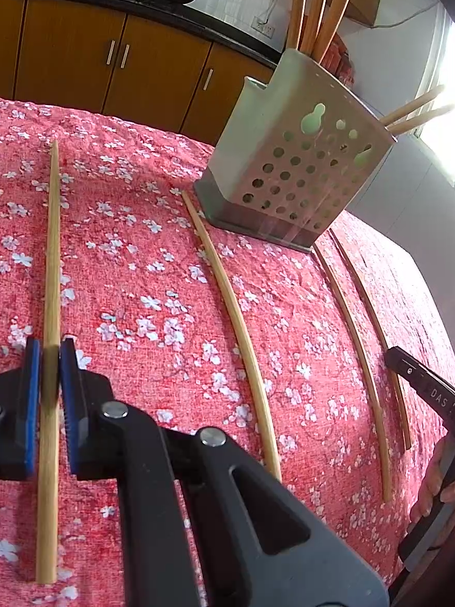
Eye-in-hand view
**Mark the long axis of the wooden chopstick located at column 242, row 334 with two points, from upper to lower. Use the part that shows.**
column 182, row 191 and column 275, row 483

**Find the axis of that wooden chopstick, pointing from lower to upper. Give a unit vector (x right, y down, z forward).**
[-0.33, -0.84, 0.44]

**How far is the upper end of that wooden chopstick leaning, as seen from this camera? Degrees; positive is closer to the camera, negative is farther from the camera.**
-25

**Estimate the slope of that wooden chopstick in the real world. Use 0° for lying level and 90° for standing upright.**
0°

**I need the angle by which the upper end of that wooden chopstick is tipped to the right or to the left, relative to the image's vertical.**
to the left by 18°

